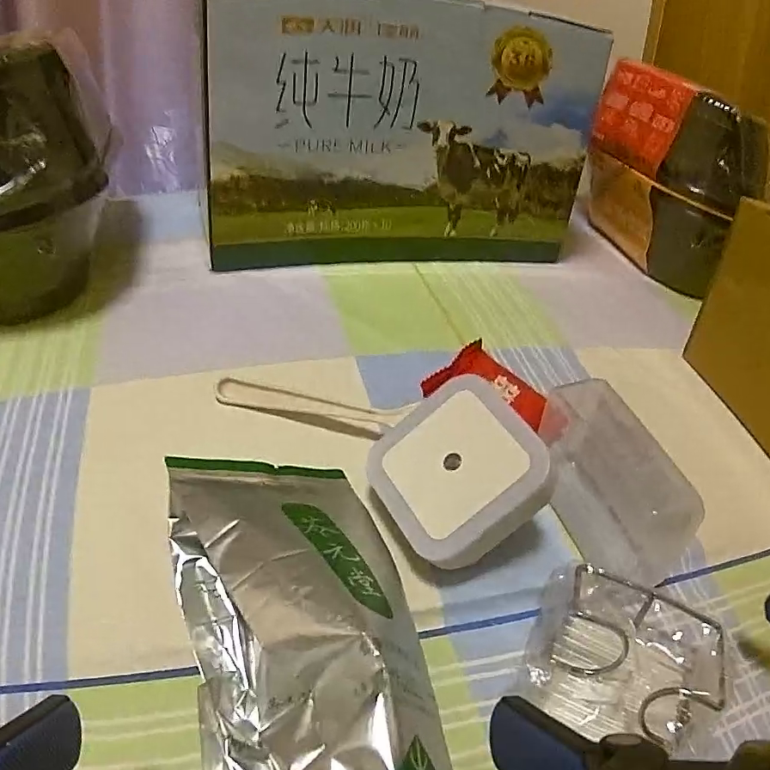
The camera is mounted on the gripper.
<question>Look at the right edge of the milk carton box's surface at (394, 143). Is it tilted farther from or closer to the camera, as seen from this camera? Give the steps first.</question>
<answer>Normal (right, down, forward): x=0.31, y=0.61, z=-0.73
Result: Farther from the camera.</answer>
